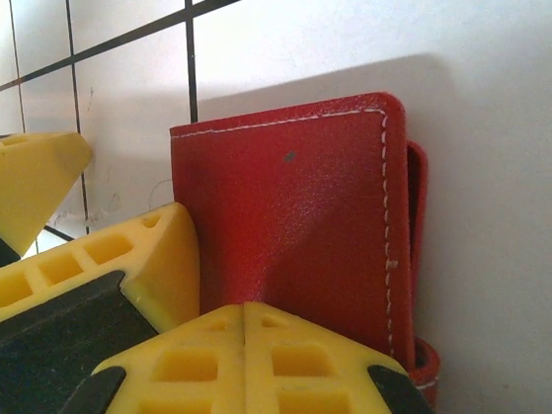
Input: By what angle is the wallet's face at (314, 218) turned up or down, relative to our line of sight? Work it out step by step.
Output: Normal (right, down, forward): x=-0.66, y=0.16, z=-0.73
Result: 13° down
